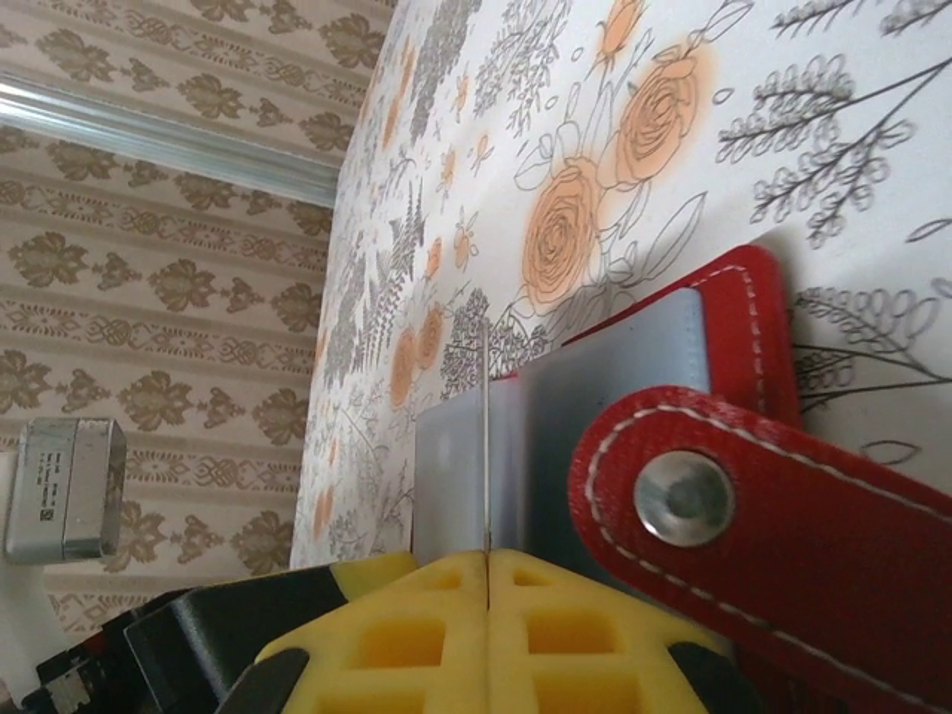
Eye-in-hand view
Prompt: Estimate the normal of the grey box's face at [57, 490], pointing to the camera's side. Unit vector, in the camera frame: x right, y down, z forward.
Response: [0.35, -0.29, -0.89]

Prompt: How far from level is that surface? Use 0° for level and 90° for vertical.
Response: 87 degrees.

